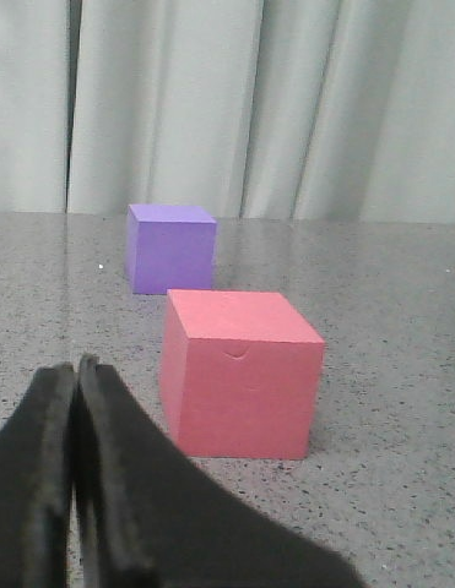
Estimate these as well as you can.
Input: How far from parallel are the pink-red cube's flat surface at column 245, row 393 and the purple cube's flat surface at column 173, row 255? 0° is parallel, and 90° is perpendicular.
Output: 5 degrees
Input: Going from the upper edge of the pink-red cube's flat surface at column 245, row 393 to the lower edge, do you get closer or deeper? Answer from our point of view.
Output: deeper
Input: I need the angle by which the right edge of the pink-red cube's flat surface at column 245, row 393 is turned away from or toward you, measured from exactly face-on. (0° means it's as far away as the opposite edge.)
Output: 14 degrees away
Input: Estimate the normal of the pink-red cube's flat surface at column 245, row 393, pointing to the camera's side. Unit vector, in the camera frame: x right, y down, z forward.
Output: x=0.19, y=0.39, z=-0.90
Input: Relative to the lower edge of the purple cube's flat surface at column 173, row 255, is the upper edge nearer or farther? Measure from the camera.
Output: nearer
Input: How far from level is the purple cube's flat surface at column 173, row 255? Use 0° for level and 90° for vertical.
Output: 90 degrees
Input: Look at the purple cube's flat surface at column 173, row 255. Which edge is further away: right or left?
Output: right
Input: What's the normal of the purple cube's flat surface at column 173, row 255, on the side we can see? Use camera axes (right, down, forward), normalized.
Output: x=0.26, y=0.37, z=-0.89
